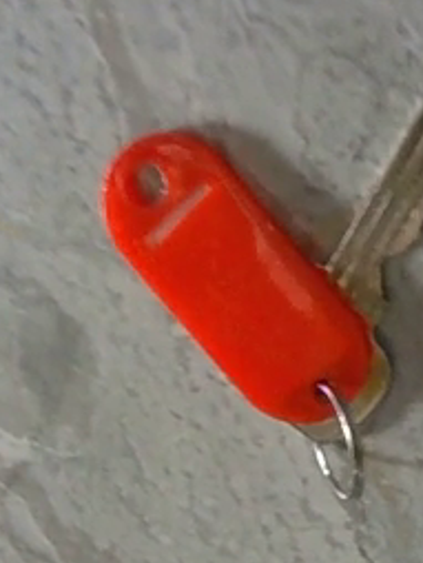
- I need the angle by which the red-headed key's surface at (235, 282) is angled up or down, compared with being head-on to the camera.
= 12° down
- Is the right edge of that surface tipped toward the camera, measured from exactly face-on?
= yep
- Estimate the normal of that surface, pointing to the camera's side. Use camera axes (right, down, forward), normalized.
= [-0.40, 0.20, -0.90]
